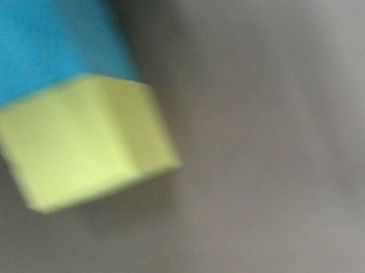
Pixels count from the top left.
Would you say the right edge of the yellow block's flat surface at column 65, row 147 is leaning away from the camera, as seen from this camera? no
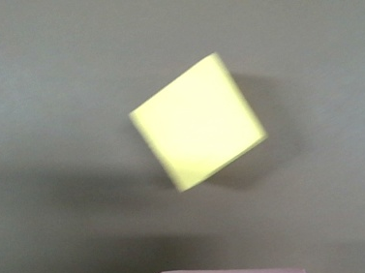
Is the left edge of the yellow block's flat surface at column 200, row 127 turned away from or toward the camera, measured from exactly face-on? away from the camera
